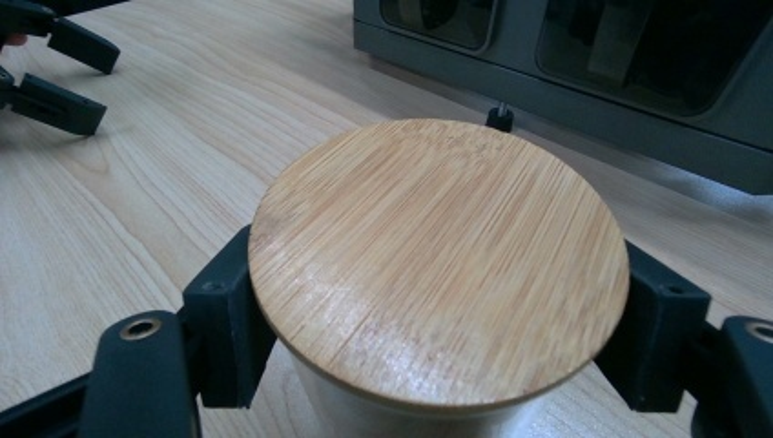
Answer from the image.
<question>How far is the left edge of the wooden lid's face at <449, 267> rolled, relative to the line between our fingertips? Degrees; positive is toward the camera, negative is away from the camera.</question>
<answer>-1</answer>
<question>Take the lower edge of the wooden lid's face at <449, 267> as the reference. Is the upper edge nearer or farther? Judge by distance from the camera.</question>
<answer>farther</answer>
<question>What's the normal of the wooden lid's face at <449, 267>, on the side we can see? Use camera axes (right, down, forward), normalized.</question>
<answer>x=-0.01, y=-0.66, z=-0.75</answer>
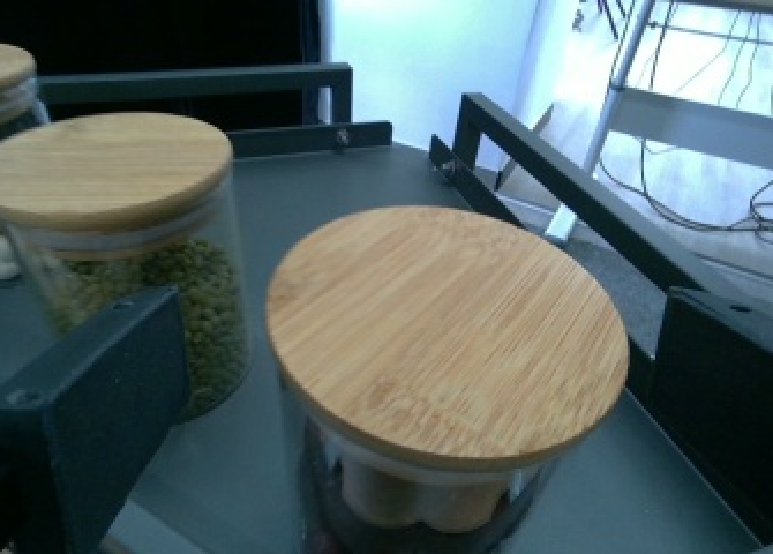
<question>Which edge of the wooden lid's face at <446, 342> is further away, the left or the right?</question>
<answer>the right edge</answer>
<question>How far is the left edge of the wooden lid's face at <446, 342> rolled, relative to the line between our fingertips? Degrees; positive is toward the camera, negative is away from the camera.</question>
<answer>3</answer>
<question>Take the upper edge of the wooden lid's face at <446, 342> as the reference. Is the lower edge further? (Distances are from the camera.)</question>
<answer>no</answer>
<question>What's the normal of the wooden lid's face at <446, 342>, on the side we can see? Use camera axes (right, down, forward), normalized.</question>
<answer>x=0.08, y=-0.77, z=-0.64</answer>
